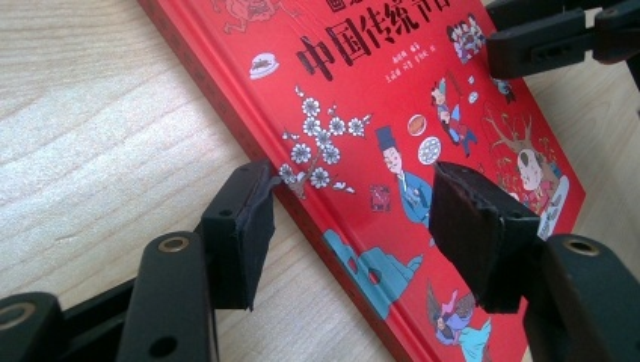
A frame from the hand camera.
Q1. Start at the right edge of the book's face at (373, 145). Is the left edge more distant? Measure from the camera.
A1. no

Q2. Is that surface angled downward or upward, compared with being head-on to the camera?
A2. up

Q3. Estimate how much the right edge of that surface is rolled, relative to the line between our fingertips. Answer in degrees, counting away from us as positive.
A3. 30

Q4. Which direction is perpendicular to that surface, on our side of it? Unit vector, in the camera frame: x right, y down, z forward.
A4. (0.50, -0.20, -0.84)

